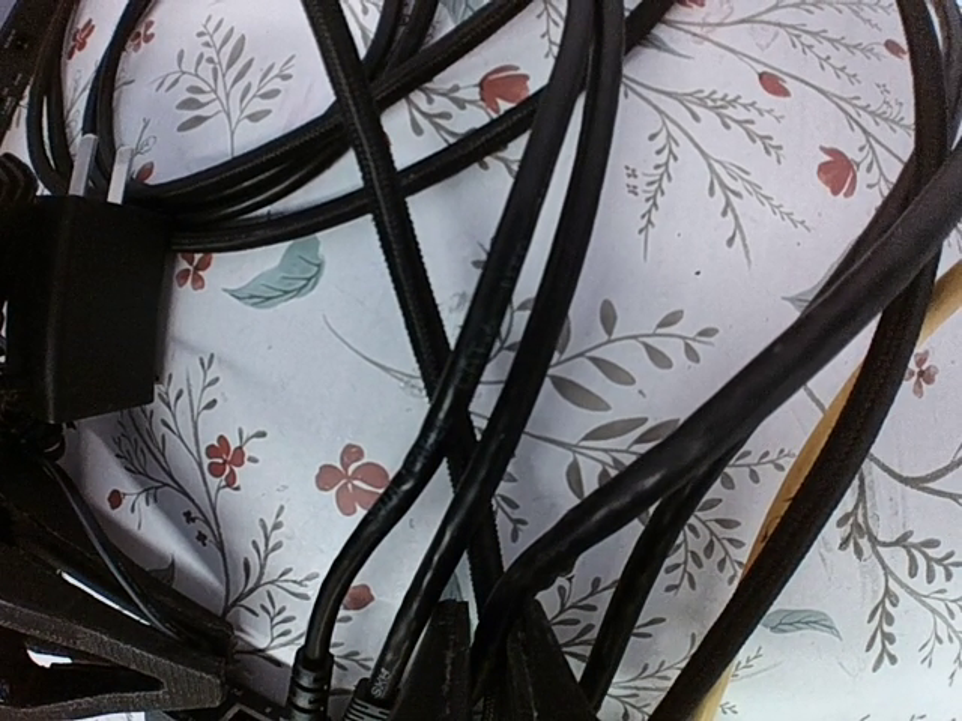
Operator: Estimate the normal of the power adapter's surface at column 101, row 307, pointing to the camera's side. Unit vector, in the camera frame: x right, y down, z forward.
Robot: (0.95, 0.17, -0.27)
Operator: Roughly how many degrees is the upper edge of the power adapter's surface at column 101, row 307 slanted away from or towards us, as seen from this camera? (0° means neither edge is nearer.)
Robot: 7 degrees towards
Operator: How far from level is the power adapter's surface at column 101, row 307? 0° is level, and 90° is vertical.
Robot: 84 degrees
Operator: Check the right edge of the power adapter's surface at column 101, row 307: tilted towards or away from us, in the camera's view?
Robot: Away
